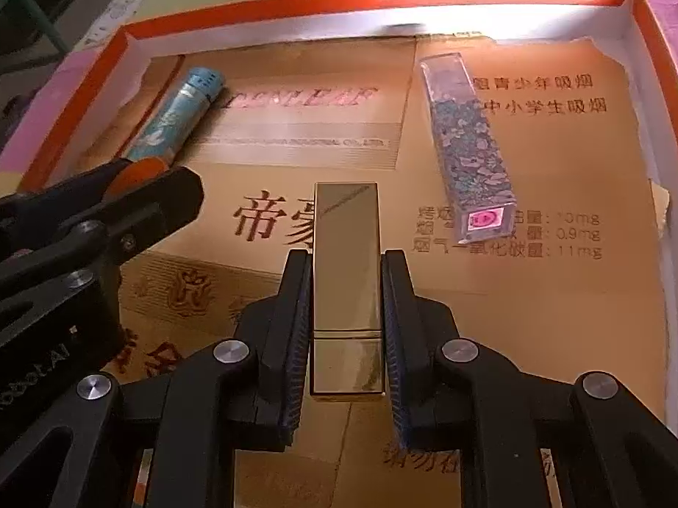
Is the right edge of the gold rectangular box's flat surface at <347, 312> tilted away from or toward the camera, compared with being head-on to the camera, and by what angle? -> 5° toward the camera.
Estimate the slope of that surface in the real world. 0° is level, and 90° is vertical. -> 12°.
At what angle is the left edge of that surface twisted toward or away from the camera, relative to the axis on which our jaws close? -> 4° away from the camera.
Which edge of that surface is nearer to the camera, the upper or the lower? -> The lower edge.
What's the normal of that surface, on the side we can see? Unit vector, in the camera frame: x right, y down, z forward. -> [-0.09, -0.30, -0.95]
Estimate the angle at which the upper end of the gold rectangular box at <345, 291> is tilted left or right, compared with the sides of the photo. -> 1° right.
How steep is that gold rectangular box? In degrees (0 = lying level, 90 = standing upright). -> 8°.
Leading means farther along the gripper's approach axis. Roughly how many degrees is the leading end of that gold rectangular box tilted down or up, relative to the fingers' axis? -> 44° up.
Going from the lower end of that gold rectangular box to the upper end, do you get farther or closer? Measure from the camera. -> Farther.
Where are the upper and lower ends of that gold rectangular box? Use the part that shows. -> <348, 182> and <343, 398>
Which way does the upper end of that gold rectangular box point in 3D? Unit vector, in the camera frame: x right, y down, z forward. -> [0.03, -0.95, 0.30]
